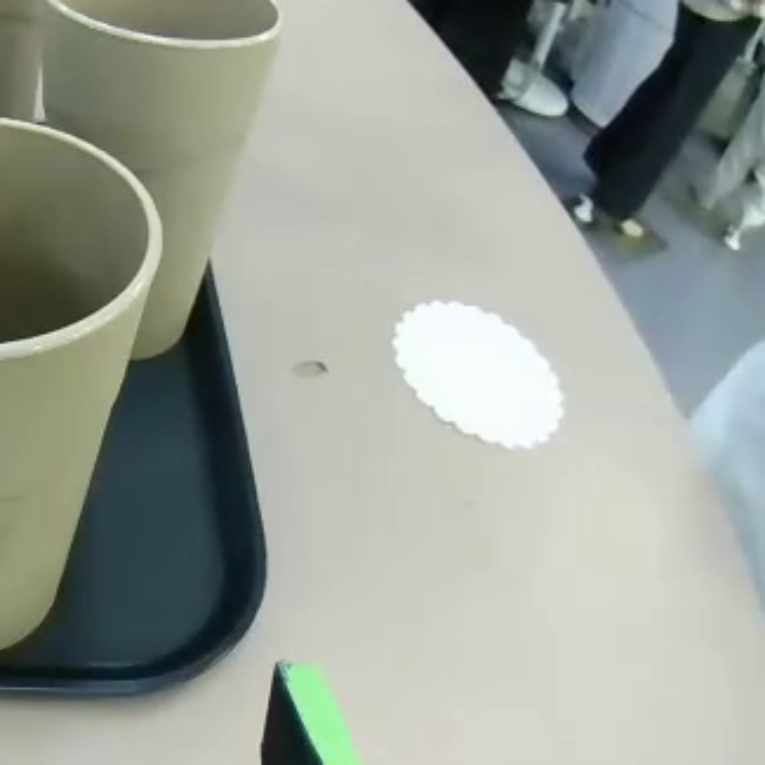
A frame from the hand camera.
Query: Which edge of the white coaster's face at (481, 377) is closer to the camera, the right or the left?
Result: left
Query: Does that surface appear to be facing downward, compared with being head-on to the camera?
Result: no
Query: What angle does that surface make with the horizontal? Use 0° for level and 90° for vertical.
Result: 0°
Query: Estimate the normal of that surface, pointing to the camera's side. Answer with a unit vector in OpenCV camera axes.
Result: (0.35, -0.67, -0.66)
